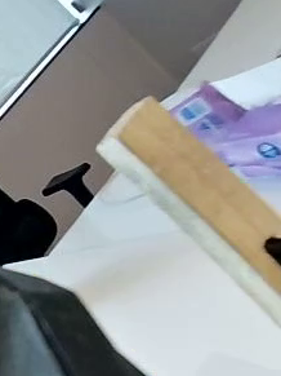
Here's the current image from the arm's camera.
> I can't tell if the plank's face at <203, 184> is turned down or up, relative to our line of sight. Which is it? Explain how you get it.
Normal (right, down, forward): (0.43, -0.36, -0.83)
Result: Up.
